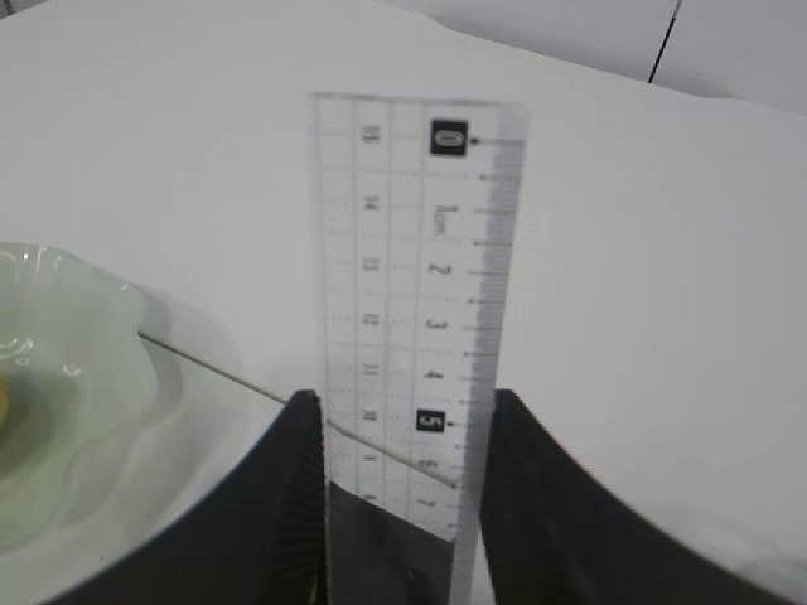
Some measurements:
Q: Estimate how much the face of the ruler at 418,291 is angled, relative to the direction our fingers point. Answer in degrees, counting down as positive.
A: 3
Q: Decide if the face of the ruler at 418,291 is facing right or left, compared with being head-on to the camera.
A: left
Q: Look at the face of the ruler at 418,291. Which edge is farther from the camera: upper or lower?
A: lower
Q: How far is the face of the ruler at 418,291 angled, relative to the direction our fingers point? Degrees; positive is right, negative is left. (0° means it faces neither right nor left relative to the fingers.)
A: -11
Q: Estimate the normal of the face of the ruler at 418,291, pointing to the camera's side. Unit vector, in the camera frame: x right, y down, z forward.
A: (-0.16, 0.48, -0.86)
